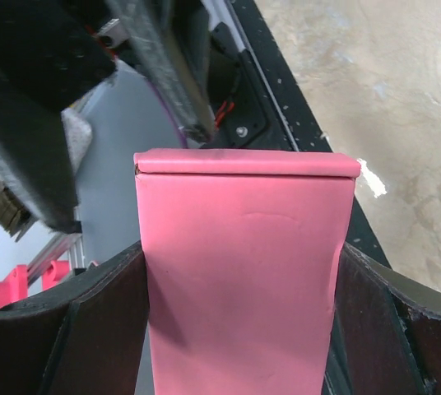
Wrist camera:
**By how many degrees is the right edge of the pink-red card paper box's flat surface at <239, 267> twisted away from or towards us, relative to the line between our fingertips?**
Away from us by 2 deg

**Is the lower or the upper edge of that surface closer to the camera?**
The upper edge

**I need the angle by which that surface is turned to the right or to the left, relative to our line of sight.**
0 deg

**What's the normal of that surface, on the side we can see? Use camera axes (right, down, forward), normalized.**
[-0.05, 0.33, -0.94]

